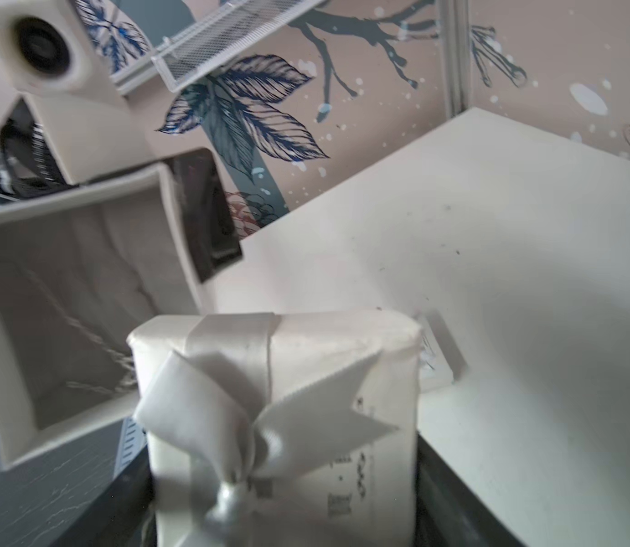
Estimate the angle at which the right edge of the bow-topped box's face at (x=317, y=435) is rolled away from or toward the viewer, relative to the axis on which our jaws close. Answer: 7 degrees away
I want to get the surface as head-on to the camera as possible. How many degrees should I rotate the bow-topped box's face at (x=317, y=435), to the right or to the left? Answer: turn it 13 degrees left
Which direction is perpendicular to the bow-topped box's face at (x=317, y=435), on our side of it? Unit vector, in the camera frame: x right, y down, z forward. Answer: [0.20, 0.04, -0.98]
